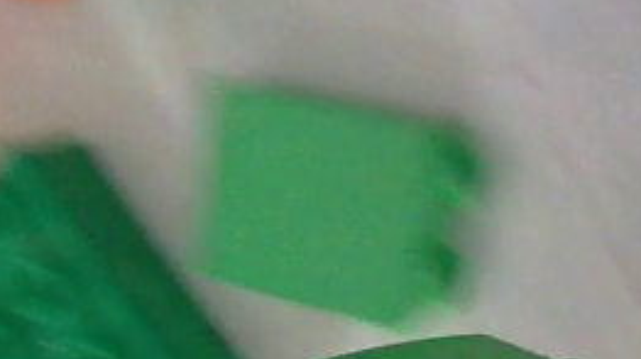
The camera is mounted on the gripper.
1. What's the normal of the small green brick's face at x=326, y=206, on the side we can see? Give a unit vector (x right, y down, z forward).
[-0.44, 0.14, -0.89]
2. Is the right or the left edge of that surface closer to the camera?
right
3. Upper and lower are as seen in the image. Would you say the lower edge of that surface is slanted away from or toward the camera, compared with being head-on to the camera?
away
